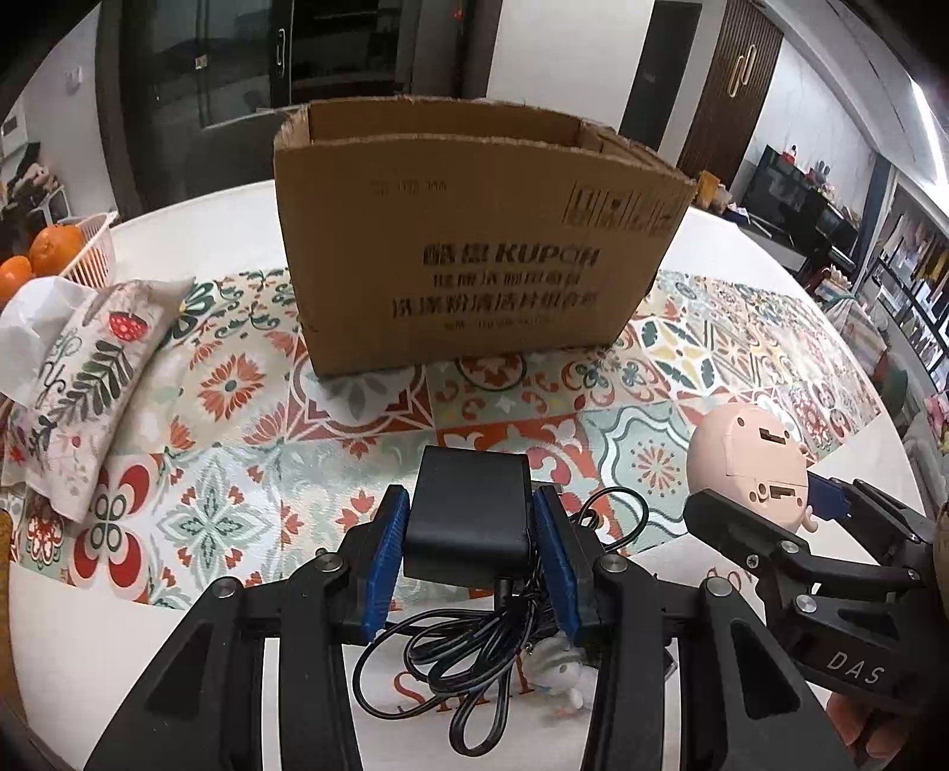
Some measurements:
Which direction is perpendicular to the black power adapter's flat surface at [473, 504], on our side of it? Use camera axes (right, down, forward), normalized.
(0.06, -0.82, -0.57)
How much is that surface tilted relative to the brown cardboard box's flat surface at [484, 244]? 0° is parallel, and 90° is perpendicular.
71°
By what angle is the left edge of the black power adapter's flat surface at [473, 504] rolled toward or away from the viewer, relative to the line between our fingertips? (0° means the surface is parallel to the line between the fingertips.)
2° toward
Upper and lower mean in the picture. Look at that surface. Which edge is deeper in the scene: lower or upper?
upper
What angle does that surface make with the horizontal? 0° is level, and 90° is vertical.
17°
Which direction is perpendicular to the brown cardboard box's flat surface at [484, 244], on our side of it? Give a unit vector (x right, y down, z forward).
(0.25, 0.80, -0.55)
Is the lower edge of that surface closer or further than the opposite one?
further
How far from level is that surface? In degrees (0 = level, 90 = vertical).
88°
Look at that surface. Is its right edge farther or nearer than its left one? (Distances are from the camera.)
farther
